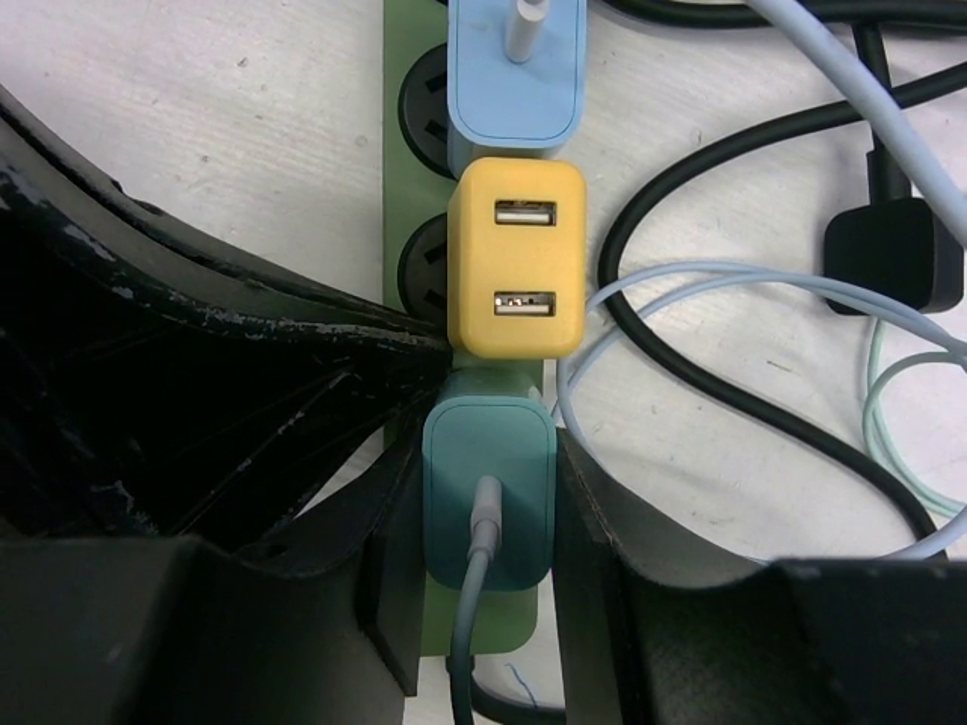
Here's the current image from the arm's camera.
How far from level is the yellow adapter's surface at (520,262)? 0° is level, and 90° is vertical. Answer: 2°
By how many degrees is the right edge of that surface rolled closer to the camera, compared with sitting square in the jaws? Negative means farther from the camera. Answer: -7
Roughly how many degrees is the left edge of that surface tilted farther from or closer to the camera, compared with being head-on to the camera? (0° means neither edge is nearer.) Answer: 9° closer
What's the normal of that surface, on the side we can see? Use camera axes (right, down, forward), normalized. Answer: x=0.10, y=0.06, z=-0.99
